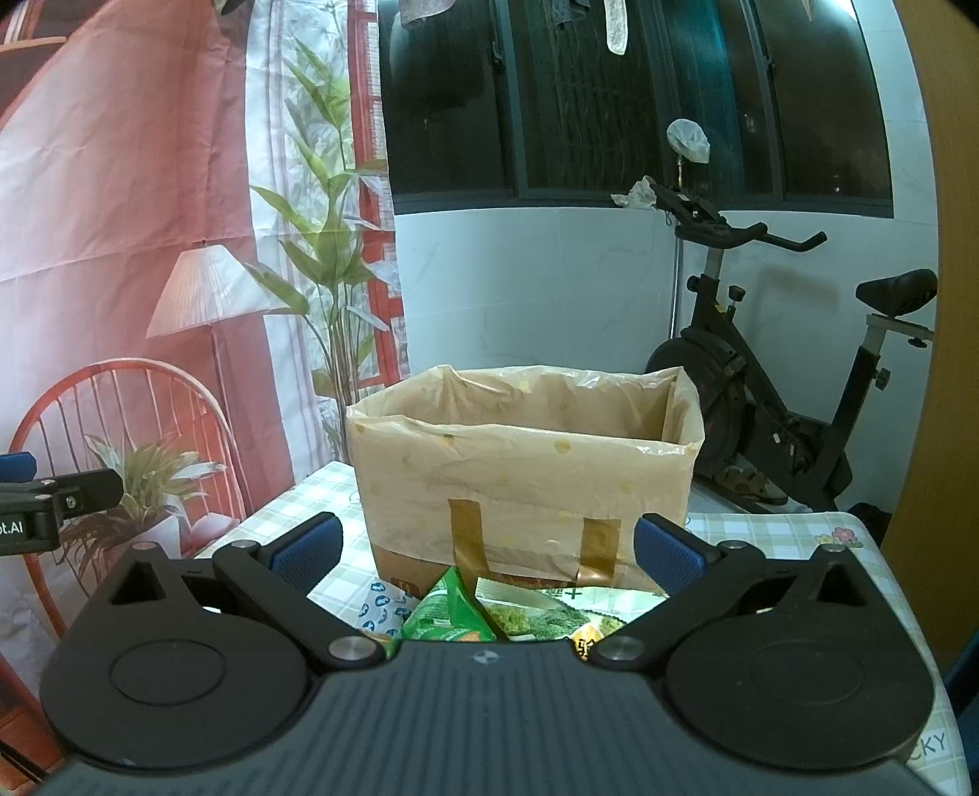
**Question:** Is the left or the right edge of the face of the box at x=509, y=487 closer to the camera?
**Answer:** right

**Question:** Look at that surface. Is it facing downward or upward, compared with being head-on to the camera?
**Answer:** down

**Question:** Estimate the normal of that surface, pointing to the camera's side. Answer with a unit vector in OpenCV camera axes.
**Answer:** (-0.37, 0.33, -0.87)

